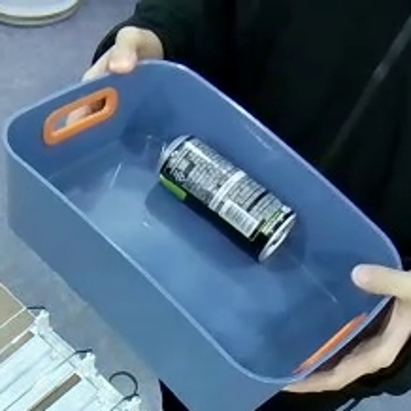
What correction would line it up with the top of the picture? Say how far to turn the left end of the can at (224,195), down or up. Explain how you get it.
Ends: left (163,150); right (283,242)
Result: Turn it down by 37 degrees.

